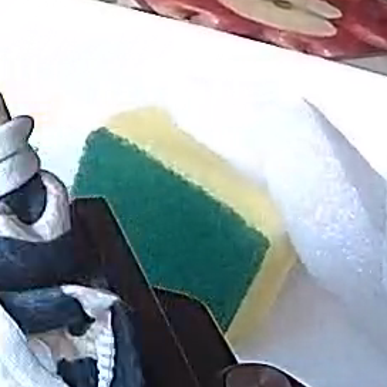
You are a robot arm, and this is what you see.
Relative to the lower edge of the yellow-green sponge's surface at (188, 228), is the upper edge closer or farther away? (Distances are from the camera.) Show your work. Normal (right, down, forward): (-0.58, 0.23, -0.79)
Result: Closer.
